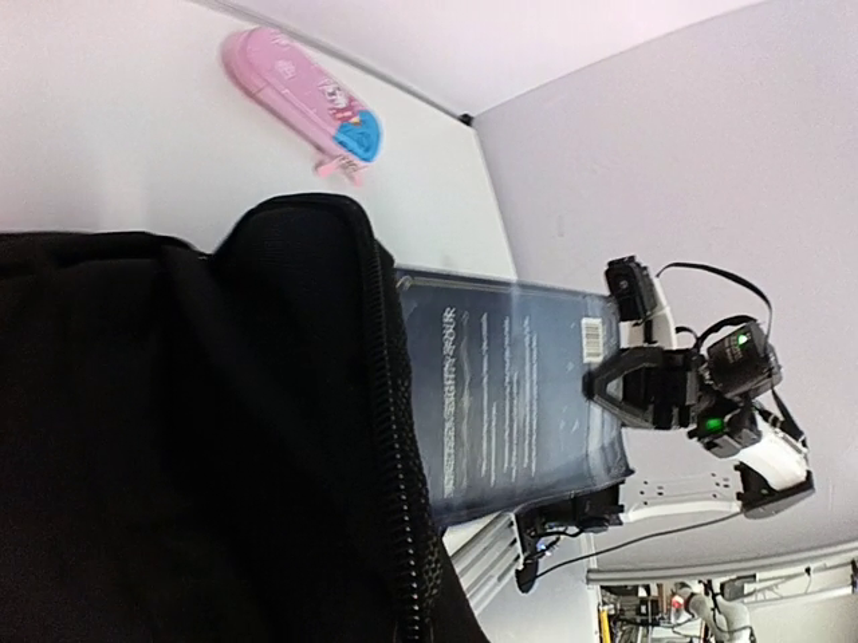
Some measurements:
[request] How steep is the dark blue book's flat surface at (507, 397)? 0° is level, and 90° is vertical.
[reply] 22 degrees
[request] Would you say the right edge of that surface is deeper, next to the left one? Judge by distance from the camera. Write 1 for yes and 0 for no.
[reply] 1
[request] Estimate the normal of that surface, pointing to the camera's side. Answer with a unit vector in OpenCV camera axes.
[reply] [0.55, -0.15, -0.82]
